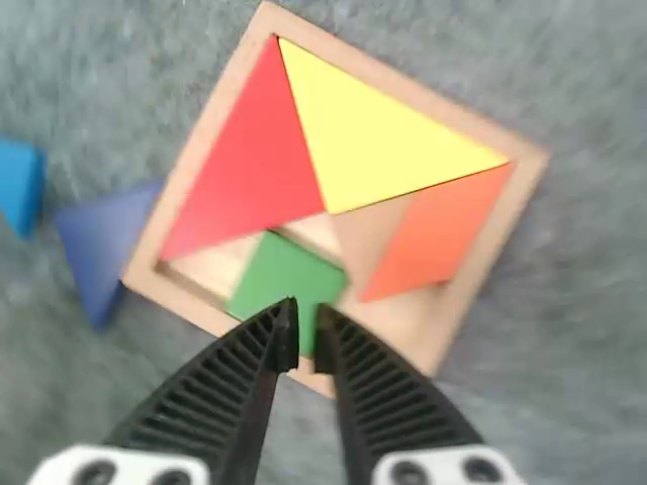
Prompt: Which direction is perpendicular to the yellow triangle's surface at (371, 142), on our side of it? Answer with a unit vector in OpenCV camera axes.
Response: x=-0.09, y=0.06, z=-0.99

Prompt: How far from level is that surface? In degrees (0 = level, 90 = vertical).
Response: 1°

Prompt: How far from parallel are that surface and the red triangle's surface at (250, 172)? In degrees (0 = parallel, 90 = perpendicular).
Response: 1°

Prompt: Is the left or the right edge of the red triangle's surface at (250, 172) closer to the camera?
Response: right

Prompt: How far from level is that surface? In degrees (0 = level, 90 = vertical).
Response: 1°

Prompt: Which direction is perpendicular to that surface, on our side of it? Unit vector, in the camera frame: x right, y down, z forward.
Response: x=-0.08, y=0.06, z=-1.00

